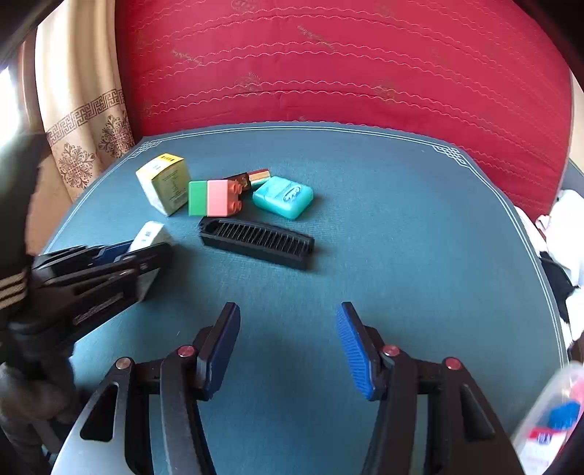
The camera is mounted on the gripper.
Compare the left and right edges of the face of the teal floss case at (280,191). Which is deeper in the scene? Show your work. Normal (right, down, forward): (-0.08, -0.62, -0.78)
Result: Left
